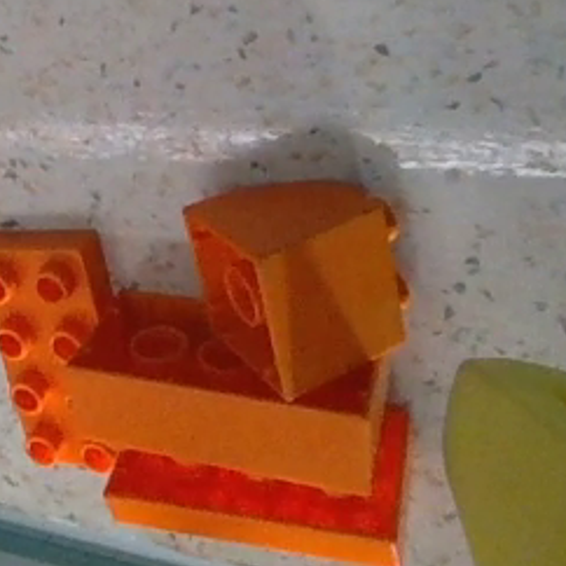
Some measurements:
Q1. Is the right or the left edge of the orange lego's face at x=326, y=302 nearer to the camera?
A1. Left.

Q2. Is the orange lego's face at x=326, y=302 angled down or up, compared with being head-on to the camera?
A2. Down.

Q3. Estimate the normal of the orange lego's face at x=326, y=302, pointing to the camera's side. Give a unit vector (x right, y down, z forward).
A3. x=0.51, y=0.35, z=-0.79

